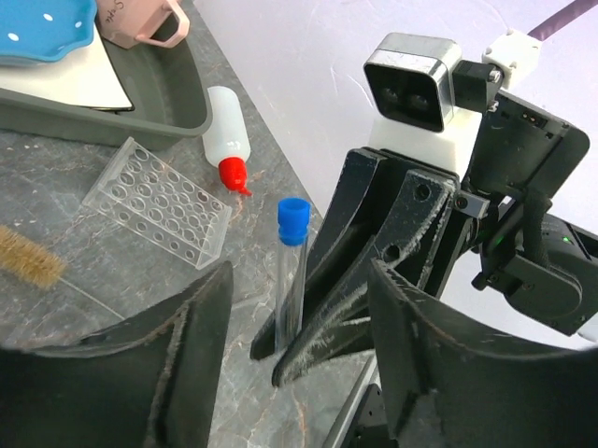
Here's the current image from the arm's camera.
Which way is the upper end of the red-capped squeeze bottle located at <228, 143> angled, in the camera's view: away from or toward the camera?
away from the camera

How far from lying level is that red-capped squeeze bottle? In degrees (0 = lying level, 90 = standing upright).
11 deg

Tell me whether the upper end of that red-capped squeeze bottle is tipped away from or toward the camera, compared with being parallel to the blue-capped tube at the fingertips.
away from the camera

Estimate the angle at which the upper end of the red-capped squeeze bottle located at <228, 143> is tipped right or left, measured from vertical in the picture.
5 deg left

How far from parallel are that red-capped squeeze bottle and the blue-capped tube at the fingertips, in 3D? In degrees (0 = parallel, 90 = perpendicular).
49 deg

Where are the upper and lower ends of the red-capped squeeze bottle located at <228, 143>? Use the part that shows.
<223, 86> and <232, 196>

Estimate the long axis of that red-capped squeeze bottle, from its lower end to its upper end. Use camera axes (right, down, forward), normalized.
[-0.13, -0.96, 0.27]

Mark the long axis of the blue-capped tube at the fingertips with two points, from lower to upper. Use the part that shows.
<286, 352> and <294, 198>

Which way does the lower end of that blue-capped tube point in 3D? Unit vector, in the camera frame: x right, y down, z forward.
[-0.06, 0.84, 0.53]

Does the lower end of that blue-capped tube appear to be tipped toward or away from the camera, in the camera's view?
away from the camera

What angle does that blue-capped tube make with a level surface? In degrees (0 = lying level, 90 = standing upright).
44 deg

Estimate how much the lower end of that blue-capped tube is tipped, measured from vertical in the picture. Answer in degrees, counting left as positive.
3

